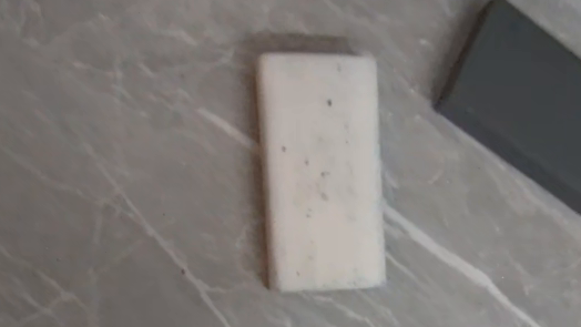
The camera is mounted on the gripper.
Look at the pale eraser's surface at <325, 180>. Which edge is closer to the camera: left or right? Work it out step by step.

Normal (right, down, forward): (0.17, -0.17, -0.97)
Result: The left edge.

